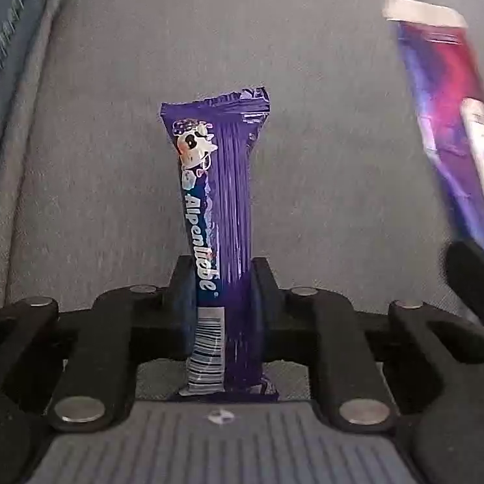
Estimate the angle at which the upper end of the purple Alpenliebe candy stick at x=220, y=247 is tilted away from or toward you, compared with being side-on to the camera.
Away by 4 deg
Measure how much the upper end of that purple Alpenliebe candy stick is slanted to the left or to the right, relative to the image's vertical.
Left by 3 deg
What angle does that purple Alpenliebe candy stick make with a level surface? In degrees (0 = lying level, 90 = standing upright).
4 deg
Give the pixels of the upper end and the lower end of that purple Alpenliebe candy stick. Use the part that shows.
x=211, y=89 and x=229, y=404
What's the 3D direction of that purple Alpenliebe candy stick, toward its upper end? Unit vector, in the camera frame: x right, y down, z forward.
(-0.07, -0.99, 0.08)
